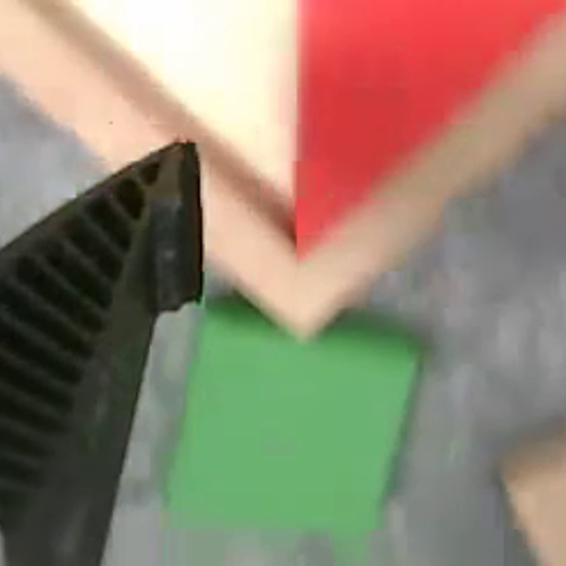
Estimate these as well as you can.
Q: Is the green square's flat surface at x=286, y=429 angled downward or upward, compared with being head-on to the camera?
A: Downward.
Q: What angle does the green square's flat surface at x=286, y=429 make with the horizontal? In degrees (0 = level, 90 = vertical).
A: 1 deg.
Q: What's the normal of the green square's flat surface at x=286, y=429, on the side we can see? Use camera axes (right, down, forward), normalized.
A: [0.09, 0.48, -0.87]
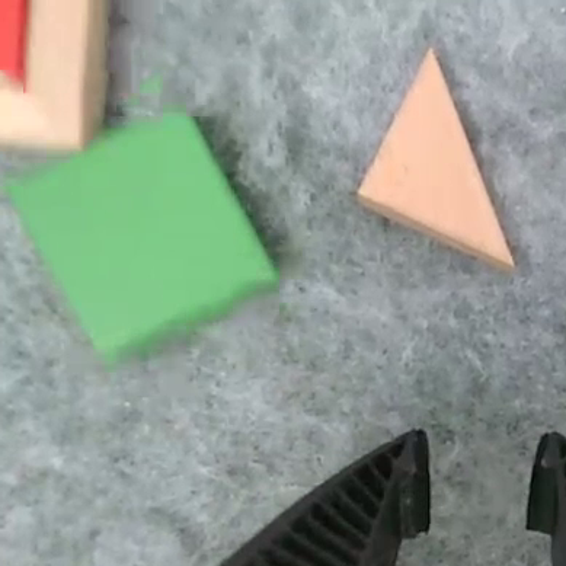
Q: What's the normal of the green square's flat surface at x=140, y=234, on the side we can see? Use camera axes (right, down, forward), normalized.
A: [-0.07, -0.10, -0.99]
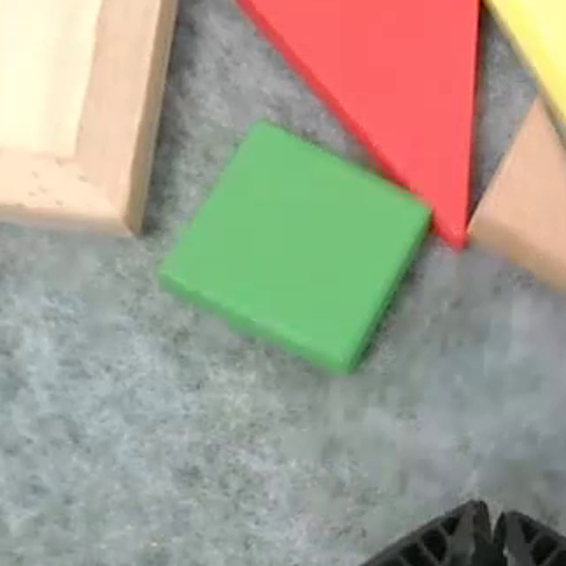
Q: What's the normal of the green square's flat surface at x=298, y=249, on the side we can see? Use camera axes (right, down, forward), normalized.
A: [-0.08, -0.34, -0.94]
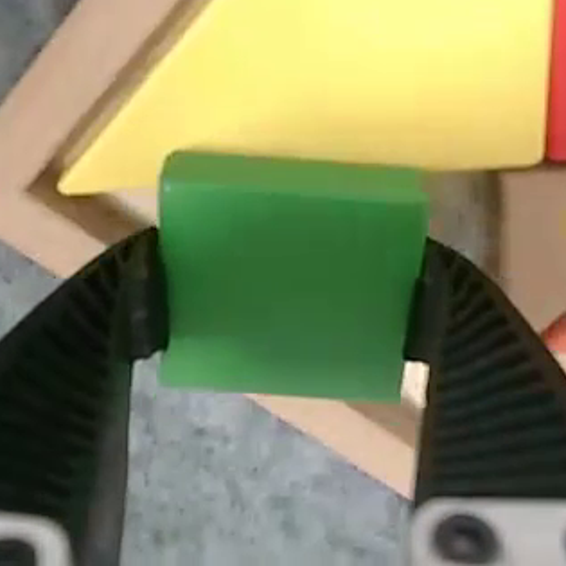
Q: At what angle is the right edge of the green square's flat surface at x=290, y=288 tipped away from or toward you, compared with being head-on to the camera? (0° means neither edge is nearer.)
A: Toward me by 3 deg.
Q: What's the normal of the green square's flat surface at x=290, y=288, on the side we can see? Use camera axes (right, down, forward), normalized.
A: [-0.05, 0.58, -0.81]
